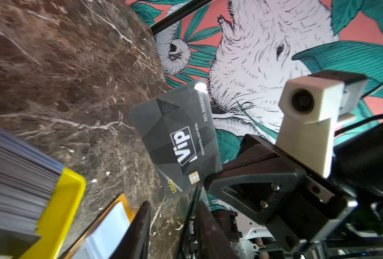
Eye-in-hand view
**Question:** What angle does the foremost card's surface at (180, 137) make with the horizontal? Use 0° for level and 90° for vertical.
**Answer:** 65 degrees

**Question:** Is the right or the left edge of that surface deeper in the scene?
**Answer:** the right edge

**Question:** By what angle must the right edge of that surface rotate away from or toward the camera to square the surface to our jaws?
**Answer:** turn it toward the camera by 12 degrees

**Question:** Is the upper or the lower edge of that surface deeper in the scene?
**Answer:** the lower edge

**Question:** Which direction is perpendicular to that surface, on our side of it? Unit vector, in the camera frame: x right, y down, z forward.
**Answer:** (0.34, 0.38, -0.86)

